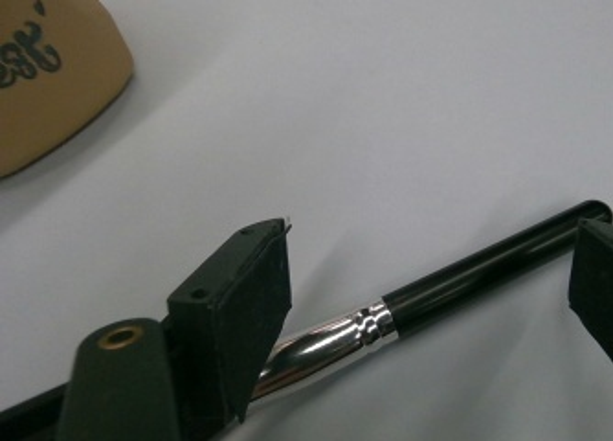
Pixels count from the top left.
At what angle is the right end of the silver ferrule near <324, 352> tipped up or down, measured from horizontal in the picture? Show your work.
Ends: right <391, 316>; left <249, 391>
Result: up by 28 degrees
